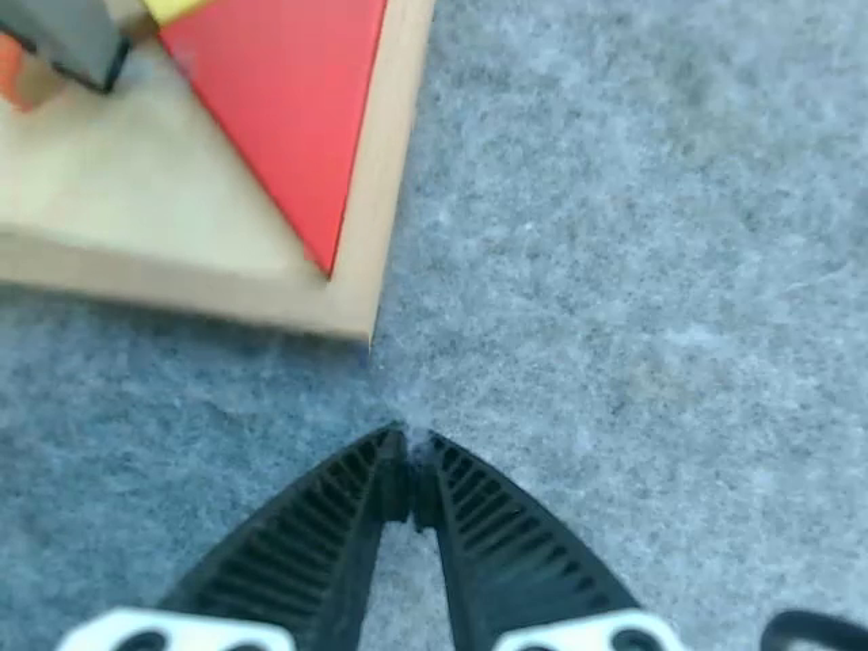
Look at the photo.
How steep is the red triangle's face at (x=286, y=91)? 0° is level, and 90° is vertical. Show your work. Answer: Normal (right, down, forward): [0.01, -0.10, -0.99]
Up: [0.02, -0.13, -0.99]
Result: 2 degrees
